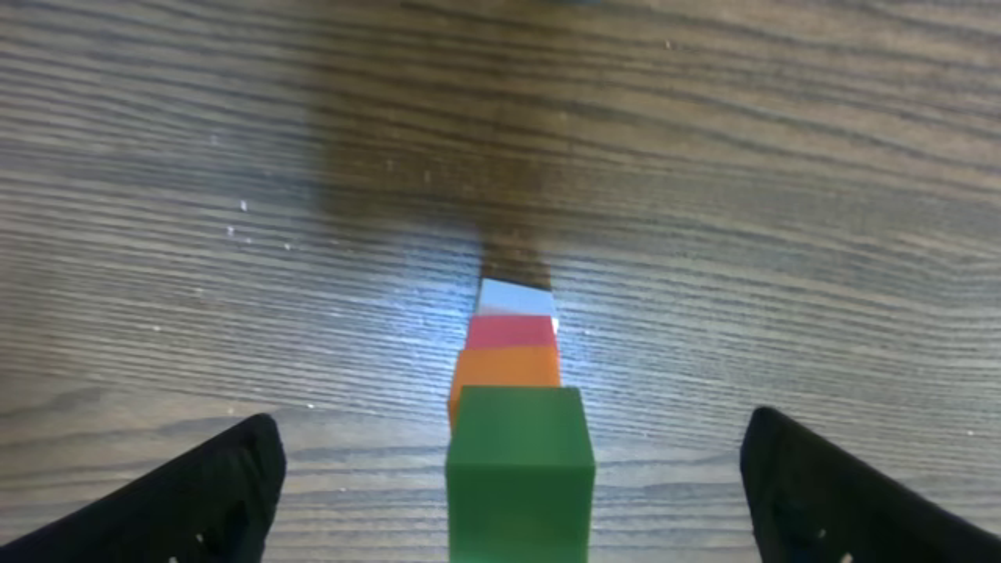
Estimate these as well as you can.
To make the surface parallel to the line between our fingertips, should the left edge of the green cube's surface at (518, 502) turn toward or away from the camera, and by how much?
turn it 2° toward the camera
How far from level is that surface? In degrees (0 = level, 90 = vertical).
3°
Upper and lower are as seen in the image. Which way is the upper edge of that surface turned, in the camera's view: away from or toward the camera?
toward
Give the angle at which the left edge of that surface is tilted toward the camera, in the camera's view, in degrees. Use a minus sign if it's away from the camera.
-2
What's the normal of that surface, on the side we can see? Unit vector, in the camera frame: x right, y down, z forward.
[-0.05, 0.26, -0.96]
